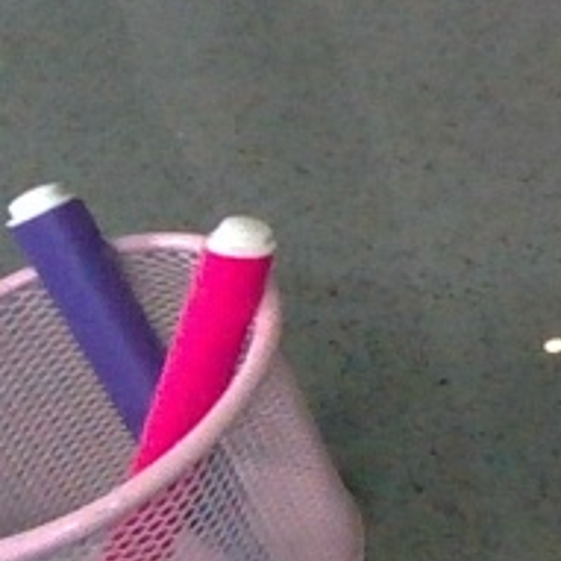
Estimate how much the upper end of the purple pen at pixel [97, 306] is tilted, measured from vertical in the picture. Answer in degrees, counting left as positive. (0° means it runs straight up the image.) 29
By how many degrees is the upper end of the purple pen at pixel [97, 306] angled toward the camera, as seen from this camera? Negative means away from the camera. 8
